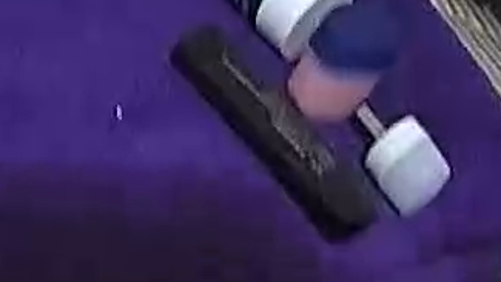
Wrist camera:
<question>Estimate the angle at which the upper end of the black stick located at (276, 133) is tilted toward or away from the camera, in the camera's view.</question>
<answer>11 degrees away</answer>
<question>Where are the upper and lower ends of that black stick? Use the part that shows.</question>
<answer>(182, 39) and (364, 232)</answer>
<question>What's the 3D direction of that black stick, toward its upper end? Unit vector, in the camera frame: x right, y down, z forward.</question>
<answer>[-0.69, -0.70, 0.20]</answer>
